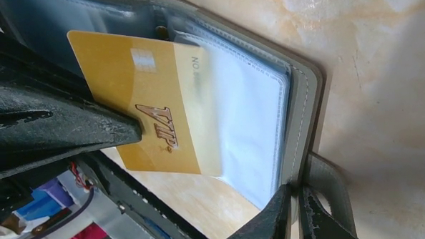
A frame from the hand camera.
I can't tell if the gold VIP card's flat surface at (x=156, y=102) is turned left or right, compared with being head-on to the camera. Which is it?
left
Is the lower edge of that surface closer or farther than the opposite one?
farther
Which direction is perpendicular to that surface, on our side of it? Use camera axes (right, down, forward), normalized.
(-0.24, 0.64, -0.73)
